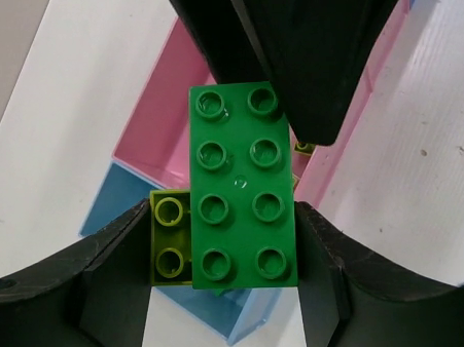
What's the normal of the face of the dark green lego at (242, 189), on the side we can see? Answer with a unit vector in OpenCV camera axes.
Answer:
[-0.11, -0.16, -0.98]
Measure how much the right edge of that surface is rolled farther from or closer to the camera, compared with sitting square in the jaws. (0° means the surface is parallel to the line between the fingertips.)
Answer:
5° closer
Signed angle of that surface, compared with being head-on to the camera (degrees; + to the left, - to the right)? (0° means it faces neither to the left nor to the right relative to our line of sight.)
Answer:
5
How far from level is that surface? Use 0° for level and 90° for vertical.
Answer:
17°
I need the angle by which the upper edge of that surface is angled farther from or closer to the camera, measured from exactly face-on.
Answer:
7° farther
